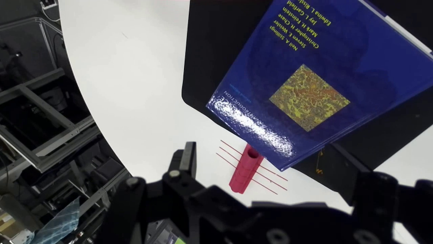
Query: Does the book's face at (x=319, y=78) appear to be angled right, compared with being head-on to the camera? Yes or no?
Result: no
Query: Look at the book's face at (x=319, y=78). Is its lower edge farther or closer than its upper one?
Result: farther
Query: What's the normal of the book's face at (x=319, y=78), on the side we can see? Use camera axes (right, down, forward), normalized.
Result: (-0.51, 0.54, -0.67)
